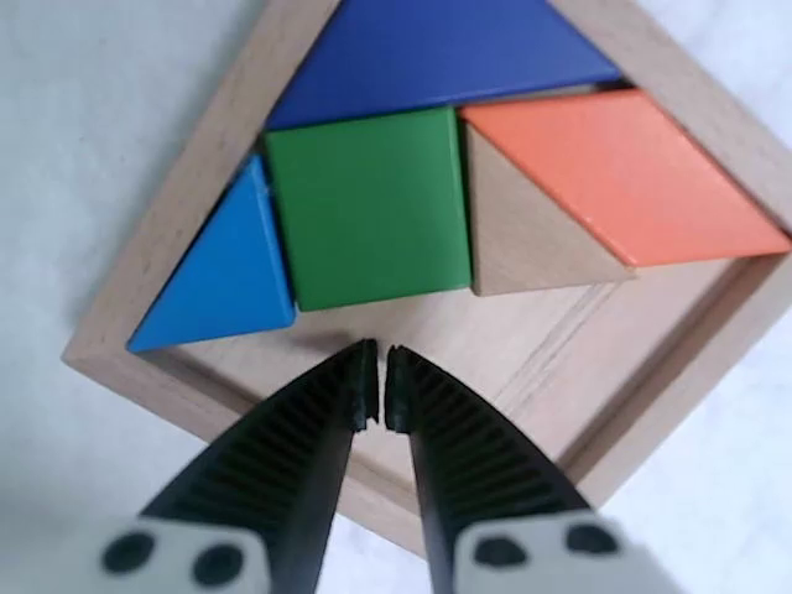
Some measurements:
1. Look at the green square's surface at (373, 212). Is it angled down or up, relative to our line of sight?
Down
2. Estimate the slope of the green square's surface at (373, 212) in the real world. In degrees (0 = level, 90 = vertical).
2 degrees
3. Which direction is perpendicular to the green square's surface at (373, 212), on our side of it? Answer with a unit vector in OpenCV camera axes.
[0.03, 0.30, -0.95]
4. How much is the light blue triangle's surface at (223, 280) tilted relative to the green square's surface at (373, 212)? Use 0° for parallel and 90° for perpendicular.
2 degrees
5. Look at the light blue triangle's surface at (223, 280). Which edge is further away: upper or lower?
Lower
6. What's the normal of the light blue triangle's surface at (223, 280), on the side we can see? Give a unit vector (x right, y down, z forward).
[0.01, 0.27, -0.96]
